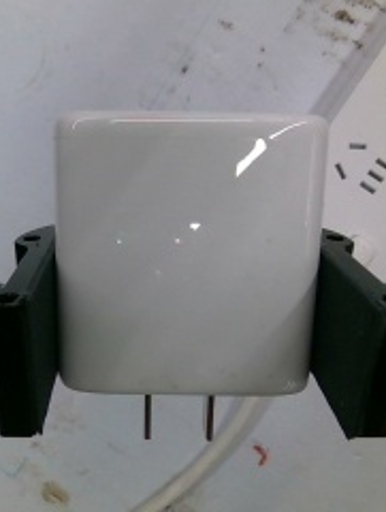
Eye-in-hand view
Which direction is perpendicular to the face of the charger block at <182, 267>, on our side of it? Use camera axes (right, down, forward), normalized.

(0.09, 0.15, -0.98)

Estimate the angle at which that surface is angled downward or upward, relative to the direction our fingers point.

Up by 9°

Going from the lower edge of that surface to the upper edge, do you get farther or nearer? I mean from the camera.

Nearer

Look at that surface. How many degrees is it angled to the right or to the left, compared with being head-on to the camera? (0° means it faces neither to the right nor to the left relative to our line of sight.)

Right by 4°

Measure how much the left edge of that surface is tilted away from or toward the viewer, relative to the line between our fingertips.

Away by 2°

